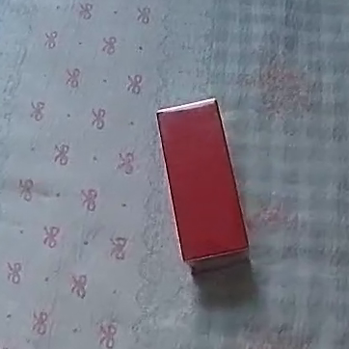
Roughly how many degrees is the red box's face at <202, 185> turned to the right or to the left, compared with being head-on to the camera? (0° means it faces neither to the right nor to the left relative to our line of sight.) 5 deg left
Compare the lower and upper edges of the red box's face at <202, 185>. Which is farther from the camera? upper
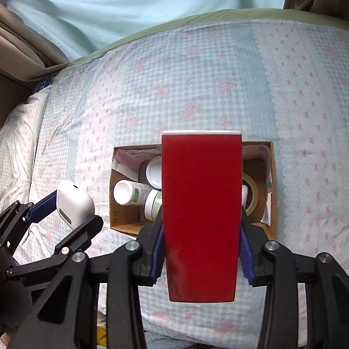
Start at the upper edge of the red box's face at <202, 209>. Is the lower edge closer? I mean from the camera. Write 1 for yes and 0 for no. 0
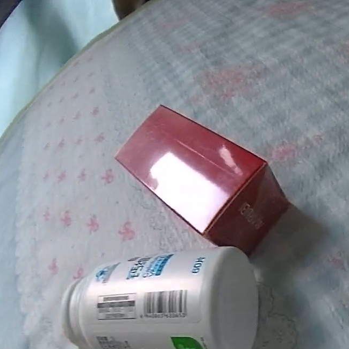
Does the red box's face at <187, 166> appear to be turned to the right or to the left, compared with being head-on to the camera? left
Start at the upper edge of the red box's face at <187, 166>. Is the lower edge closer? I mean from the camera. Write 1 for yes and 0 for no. 1
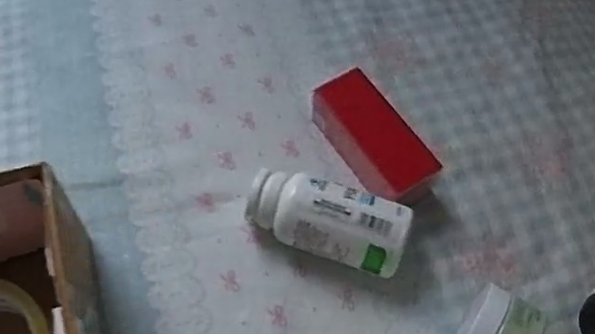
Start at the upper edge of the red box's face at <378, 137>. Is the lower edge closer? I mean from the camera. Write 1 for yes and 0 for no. 1
